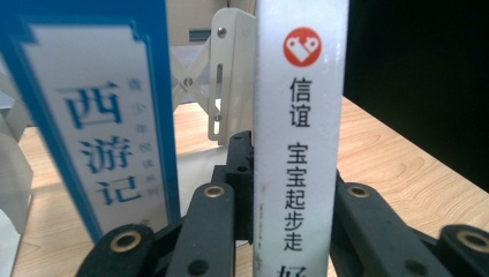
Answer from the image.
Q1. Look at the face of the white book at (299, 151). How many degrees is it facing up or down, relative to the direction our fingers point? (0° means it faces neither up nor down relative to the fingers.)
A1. up by 5 degrees

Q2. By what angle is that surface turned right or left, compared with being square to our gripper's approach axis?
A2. left by 2 degrees

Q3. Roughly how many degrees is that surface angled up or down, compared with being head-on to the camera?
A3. down by 16 degrees

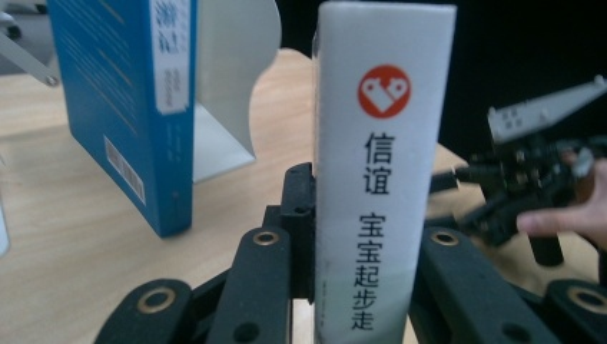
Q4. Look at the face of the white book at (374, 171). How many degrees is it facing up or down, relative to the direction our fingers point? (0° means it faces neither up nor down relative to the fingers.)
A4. down by 4 degrees

